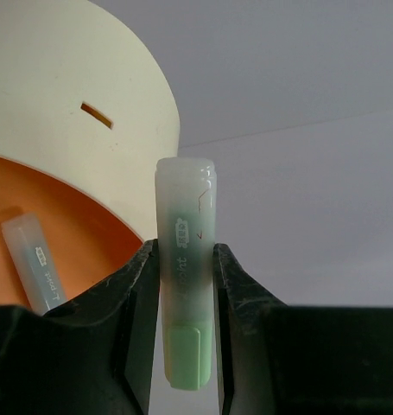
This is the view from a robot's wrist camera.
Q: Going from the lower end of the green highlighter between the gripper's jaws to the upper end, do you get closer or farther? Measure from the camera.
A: closer
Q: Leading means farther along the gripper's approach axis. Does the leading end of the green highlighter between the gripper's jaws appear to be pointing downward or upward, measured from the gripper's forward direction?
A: up
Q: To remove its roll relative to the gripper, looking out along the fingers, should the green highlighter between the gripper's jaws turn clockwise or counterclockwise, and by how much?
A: 0 degrees
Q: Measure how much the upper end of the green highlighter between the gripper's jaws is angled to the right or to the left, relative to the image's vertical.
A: left by 1 degree
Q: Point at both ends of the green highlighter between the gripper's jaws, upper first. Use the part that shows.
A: (185, 157) and (188, 389)
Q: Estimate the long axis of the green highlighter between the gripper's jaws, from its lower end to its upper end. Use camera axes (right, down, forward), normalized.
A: (0.00, -0.95, -0.33)
